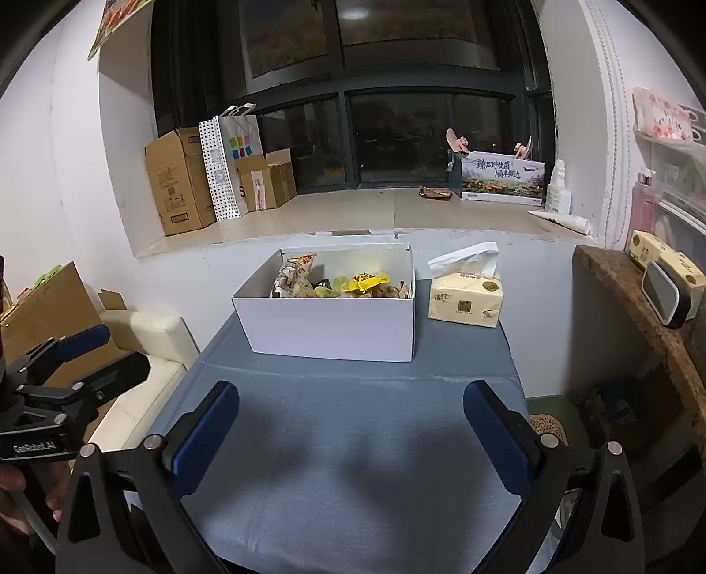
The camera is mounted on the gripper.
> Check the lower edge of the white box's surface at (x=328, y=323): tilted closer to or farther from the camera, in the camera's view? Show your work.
Normal (right, down, forward): [-0.17, 0.51, -0.84]
Result: Farther.
